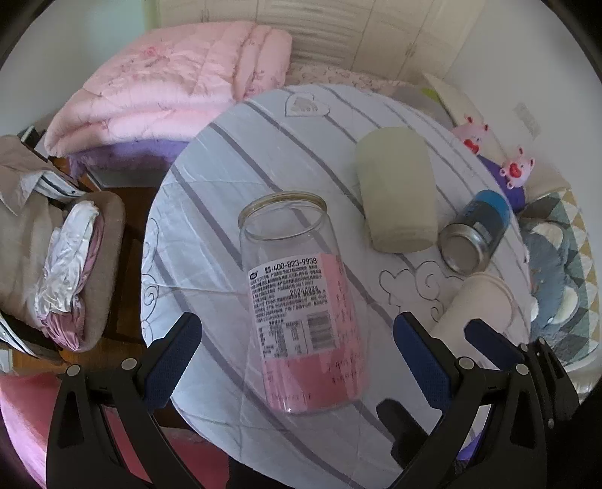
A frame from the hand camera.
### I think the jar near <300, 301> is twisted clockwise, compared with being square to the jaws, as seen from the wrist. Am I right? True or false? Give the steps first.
Ends: upper <278, 192>; lower <323, 409>
Axis, lower to upper (right, down, forward): (-0.20, -0.90, 0.39)
Fingers: (-0.03, -0.25, 0.97)
Result: False.

